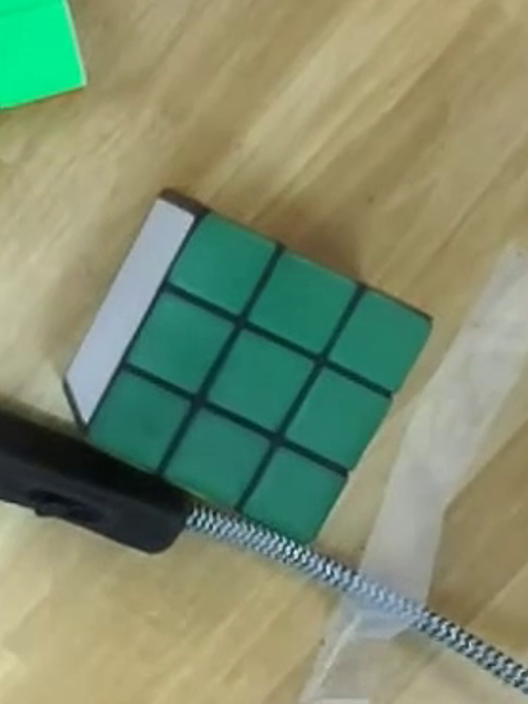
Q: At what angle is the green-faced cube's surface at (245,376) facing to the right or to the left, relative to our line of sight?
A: 15 degrees right
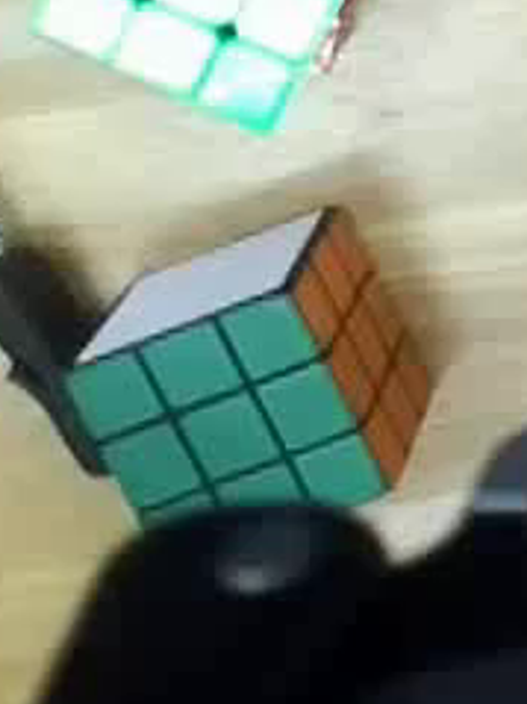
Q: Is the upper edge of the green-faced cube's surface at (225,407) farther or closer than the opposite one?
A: closer
